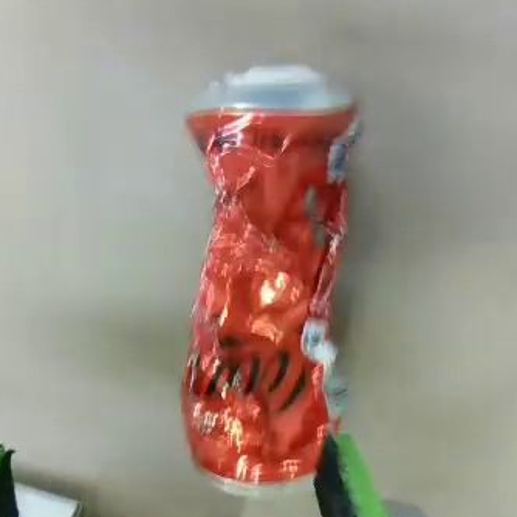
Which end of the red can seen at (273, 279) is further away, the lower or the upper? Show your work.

Ends: upper (272, 66); lower (262, 492)
Axis, lower to upper (right, down, forward): (0.01, -0.97, -0.24)
Result: lower

